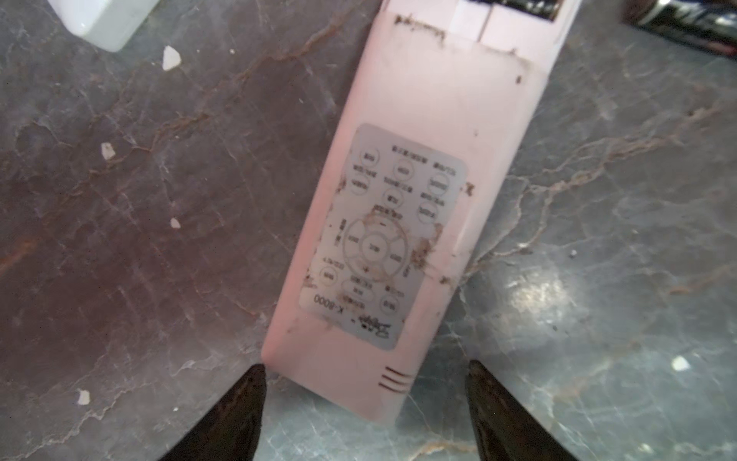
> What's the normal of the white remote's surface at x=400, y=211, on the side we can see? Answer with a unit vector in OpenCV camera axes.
[-0.14, 0.08, -0.99]
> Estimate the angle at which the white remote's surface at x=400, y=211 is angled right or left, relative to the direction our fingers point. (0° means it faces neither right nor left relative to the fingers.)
10 degrees left.
